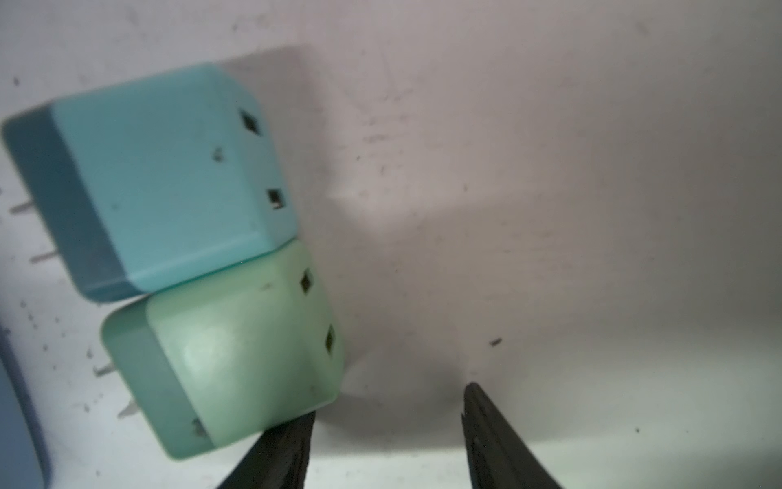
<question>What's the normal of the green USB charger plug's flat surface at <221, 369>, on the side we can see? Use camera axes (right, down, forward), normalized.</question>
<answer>[0.11, 0.19, -0.98]</answer>
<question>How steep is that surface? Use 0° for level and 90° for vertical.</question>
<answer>3 deg</answer>
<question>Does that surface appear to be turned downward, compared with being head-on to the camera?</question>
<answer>Yes</answer>
